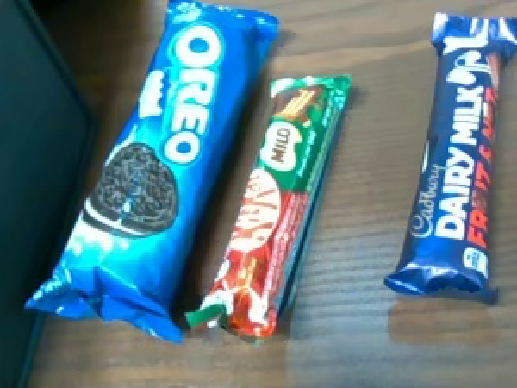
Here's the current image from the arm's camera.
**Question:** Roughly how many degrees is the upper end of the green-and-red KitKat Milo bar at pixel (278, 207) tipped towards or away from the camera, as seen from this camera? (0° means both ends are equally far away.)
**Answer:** 37° away.

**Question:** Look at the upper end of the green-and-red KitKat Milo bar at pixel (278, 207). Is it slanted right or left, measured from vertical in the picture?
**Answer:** Right.

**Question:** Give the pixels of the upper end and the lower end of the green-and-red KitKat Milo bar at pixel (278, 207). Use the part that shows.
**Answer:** (321, 67) and (237, 340)

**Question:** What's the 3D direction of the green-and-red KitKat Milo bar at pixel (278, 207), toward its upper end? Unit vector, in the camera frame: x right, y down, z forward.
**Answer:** (0.26, -0.77, 0.58)

